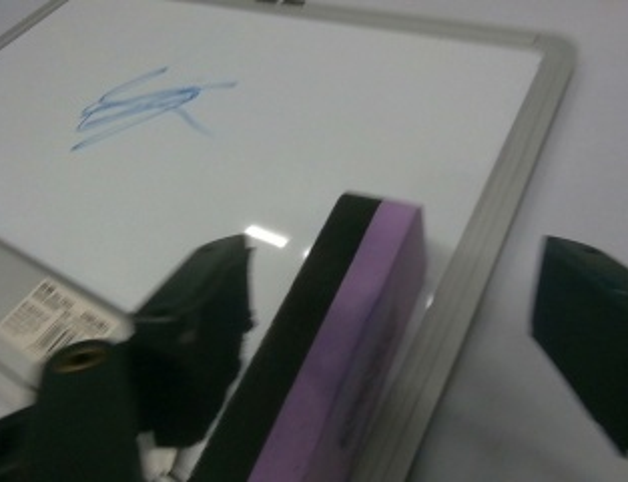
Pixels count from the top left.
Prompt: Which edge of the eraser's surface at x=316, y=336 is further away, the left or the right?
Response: left

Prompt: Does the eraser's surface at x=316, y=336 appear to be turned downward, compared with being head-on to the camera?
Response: no

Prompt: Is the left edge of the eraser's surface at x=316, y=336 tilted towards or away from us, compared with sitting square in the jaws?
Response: away

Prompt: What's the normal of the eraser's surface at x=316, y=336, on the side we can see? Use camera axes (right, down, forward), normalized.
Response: (-0.20, -0.54, -0.82)

